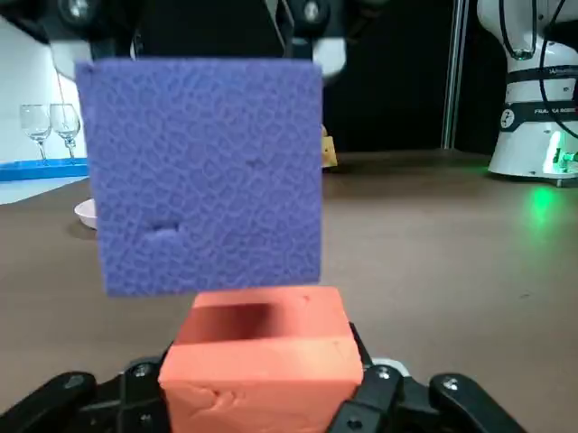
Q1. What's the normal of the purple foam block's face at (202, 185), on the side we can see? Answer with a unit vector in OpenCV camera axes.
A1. x=0.06, y=0.24, z=-0.97

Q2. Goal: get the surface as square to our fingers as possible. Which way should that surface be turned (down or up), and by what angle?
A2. turn it 7 deg up

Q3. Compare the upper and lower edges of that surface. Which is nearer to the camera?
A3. upper

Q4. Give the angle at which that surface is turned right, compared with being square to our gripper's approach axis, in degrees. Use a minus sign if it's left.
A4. 5

